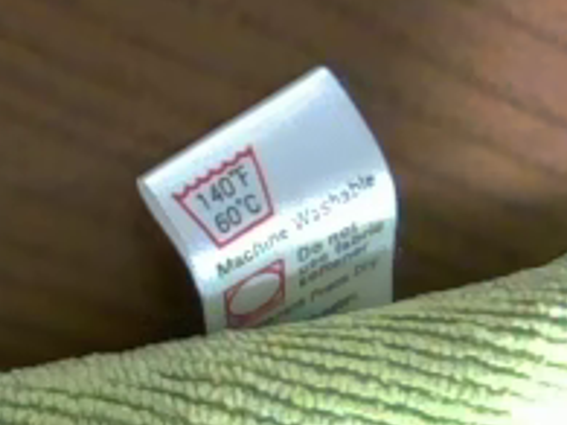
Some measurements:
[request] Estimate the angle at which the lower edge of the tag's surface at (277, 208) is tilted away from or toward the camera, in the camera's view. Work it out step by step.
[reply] Normal (right, down, forward): (0.62, 0.24, -0.75)
Result: Away by 17 degrees.
